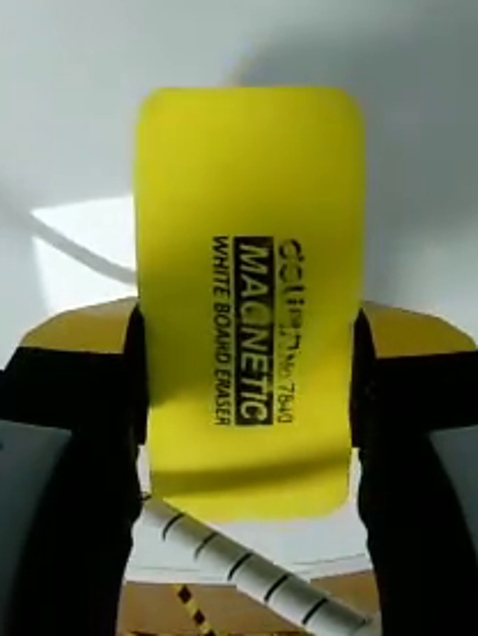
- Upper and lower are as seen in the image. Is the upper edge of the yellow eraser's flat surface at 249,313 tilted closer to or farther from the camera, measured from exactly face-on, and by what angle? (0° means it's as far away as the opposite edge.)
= 16 degrees closer
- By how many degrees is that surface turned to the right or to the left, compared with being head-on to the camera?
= 2 degrees right
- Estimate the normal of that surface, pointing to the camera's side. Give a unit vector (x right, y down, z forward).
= x=0.02, y=0.28, z=-0.96
